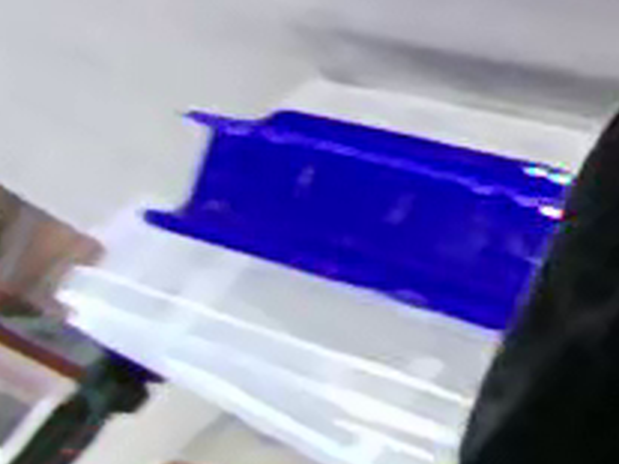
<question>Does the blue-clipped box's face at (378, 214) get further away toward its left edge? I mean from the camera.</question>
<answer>Yes.</answer>
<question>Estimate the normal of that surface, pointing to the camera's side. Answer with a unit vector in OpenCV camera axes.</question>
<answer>x=-0.81, y=-0.31, z=-0.50</answer>
